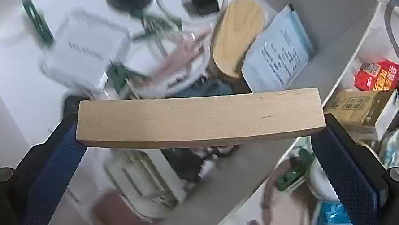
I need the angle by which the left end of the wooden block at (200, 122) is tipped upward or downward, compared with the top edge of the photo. Down by 3 deg.
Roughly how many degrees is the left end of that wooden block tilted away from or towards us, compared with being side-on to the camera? 0 deg.
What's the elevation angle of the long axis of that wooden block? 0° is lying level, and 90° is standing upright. 10 deg.
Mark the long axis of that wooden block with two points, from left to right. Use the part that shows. (76, 123) and (323, 110)
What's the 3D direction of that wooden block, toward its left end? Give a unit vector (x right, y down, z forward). x=-1.00, y=0.05, z=0.00
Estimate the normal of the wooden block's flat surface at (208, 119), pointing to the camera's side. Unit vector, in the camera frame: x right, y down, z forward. x=-0.02, y=-0.30, z=-0.95
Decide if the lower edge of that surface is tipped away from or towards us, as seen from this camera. Towards.
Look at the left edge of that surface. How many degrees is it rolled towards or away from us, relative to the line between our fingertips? Away by 1 deg.
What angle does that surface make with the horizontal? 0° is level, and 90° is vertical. 11 deg.
